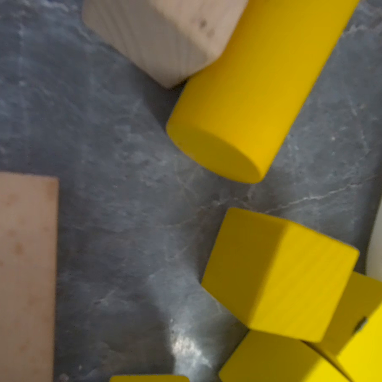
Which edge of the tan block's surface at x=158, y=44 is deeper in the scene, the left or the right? Left
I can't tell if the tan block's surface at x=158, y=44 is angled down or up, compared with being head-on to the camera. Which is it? Down
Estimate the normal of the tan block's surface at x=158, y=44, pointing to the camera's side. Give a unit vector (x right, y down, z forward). x=-0.47, y=0.87, z=-0.17
